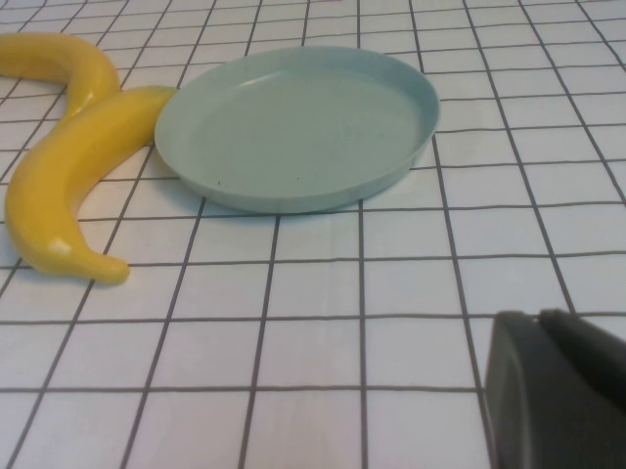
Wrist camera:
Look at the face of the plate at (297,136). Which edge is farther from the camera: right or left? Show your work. Normal (right, down, forward): (-0.07, -0.72, -0.69)
Result: left
